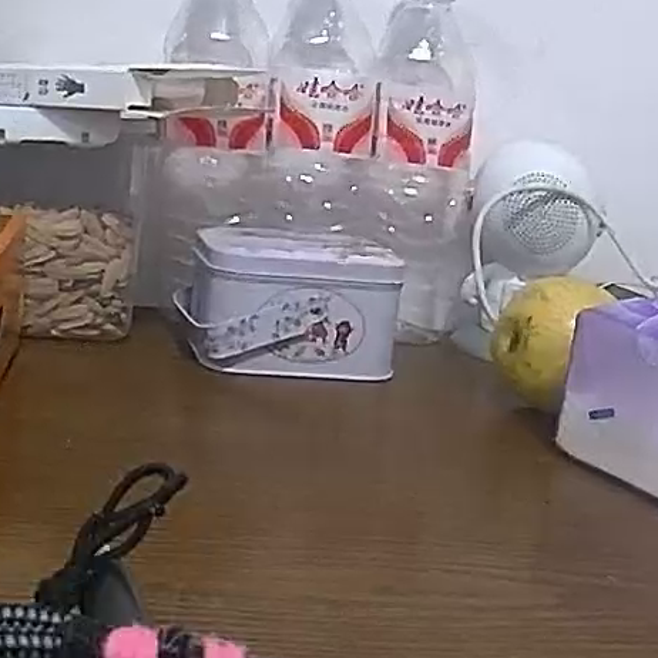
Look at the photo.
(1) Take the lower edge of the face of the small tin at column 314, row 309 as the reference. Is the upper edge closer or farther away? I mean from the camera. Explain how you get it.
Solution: Normal (right, down, forward): (0.31, 0.20, -0.93)
Result: Closer.
